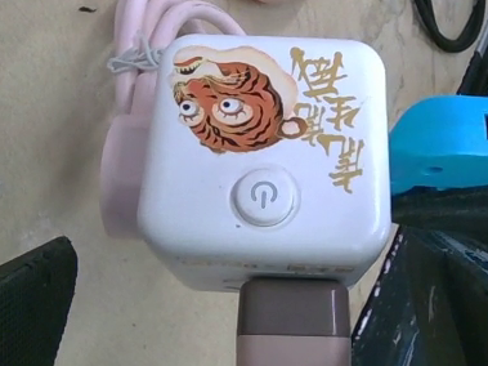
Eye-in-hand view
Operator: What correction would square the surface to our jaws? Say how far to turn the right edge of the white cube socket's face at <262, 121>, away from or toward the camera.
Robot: Turn it 1 degree away from the camera
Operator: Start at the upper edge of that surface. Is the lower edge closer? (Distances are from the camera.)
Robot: Yes
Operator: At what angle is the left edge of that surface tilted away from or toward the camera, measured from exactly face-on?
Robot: 2 degrees away
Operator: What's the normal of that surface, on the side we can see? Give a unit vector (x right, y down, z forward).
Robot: (-0.06, -0.31, -0.95)
